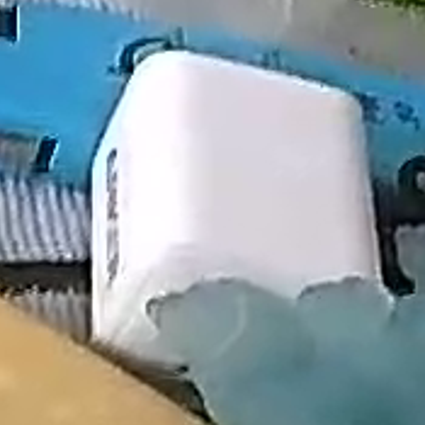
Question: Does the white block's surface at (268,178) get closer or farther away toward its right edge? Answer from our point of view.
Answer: Farther away.

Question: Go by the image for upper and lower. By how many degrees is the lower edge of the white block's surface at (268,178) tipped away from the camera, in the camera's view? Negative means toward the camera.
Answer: -40

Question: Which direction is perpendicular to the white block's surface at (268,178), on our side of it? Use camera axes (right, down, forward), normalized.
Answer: x=0.31, y=-0.59, z=-0.75

